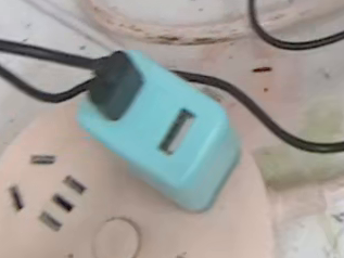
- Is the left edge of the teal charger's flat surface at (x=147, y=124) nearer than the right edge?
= No.
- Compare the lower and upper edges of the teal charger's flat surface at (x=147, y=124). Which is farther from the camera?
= Upper.
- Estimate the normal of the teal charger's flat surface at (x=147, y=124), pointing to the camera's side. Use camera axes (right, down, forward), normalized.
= x=-0.15, y=-0.25, z=-0.96
